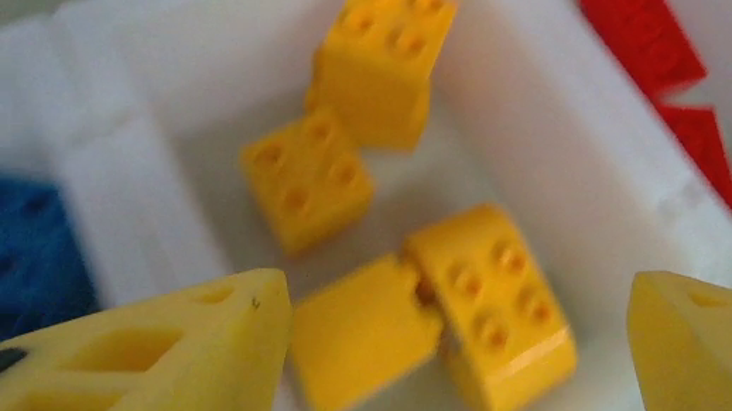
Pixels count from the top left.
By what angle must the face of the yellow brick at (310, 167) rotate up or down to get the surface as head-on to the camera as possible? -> turn it down by 17 degrees
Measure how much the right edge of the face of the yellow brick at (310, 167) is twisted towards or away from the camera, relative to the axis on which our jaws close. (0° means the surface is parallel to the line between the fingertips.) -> away by 18 degrees
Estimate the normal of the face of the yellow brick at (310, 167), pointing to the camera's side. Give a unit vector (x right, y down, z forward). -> (0.16, -0.23, -0.96)
